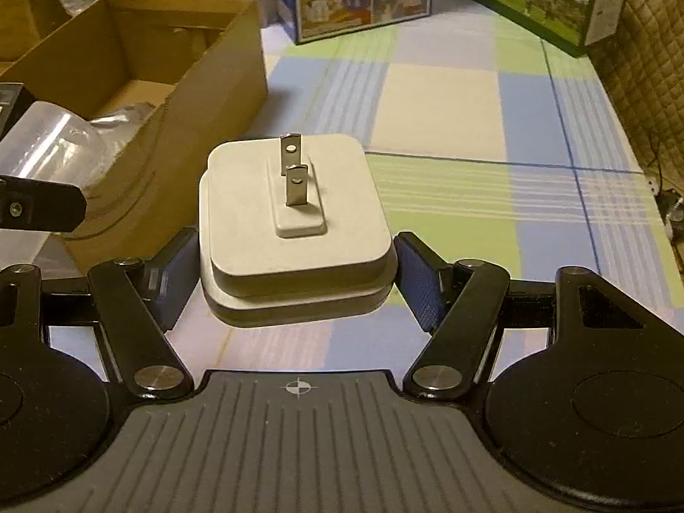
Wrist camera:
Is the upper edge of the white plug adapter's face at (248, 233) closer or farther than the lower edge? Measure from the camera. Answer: farther
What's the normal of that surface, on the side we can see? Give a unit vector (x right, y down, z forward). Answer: [0.08, -0.54, -0.84]
